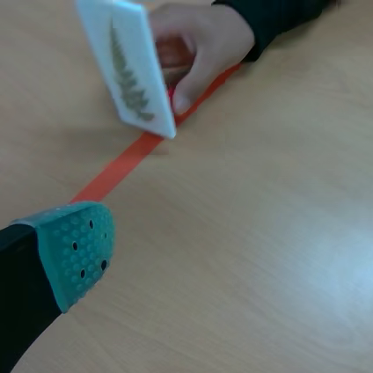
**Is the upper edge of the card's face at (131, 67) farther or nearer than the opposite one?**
nearer

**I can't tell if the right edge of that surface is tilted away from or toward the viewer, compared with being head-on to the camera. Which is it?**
toward

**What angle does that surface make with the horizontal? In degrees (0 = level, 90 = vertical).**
79°

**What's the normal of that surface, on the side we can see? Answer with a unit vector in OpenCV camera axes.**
x=-0.48, y=0.71, z=-0.52

